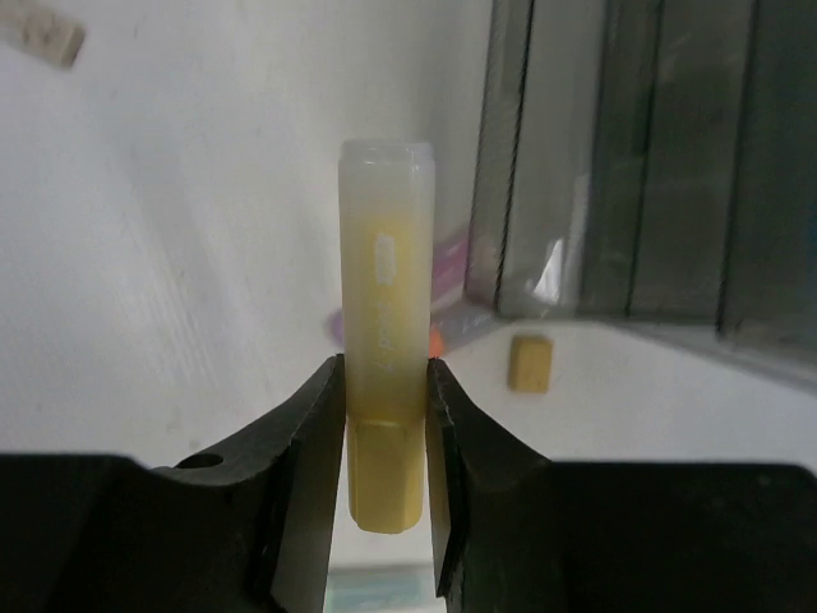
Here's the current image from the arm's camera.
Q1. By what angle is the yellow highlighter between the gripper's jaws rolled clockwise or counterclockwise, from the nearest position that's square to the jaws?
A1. Clockwise by 1 deg

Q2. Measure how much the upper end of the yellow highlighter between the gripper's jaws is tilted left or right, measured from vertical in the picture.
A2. Right by 1 deg

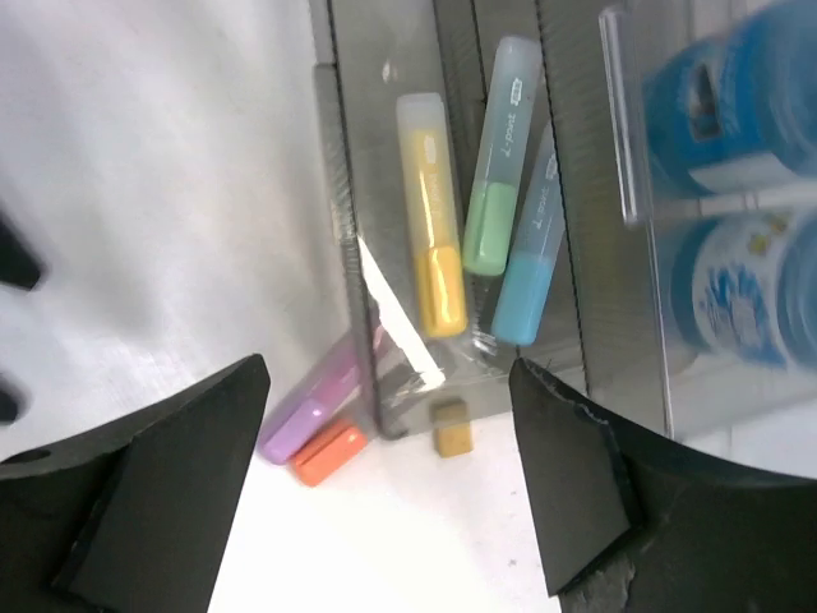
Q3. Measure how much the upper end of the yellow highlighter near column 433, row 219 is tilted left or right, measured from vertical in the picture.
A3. Left by 6 deg

